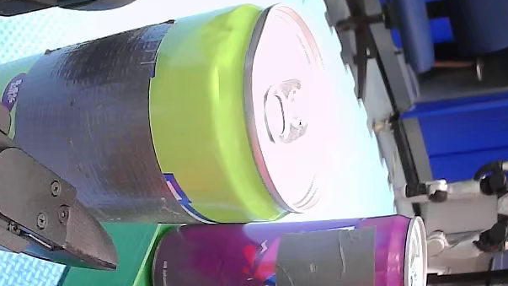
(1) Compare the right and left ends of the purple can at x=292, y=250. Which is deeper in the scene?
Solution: left
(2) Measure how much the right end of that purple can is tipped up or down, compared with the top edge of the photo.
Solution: up by 2°
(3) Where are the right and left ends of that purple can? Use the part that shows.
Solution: x=426, y=242 and x=152, y=251
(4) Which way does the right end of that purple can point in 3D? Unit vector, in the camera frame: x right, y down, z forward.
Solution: (0.89, -0.10, -0.44)
